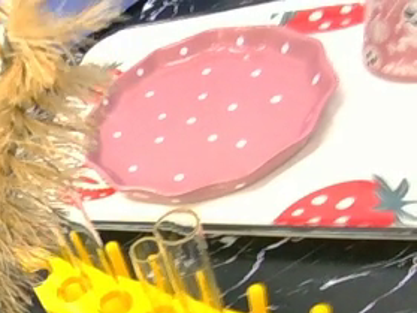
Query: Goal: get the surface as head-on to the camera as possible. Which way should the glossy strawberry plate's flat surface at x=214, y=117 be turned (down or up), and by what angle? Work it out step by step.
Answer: Normal (right, down, forward): x=-0.17, y=-0.71, z=-0.68
Result: turn it 49 deg down
